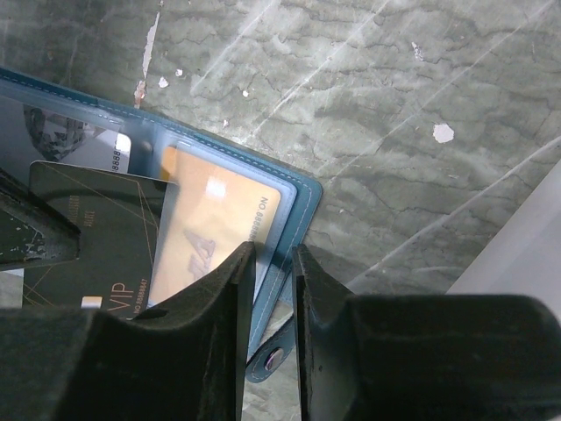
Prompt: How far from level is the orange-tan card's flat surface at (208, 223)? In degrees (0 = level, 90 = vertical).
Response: 1°

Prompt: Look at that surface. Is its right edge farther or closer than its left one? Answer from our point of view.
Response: closer

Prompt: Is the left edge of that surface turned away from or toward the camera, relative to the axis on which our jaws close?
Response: away from the camera

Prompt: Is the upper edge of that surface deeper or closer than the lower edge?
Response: closer

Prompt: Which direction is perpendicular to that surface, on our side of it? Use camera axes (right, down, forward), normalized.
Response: (-0.25, 0.36, -0.90)

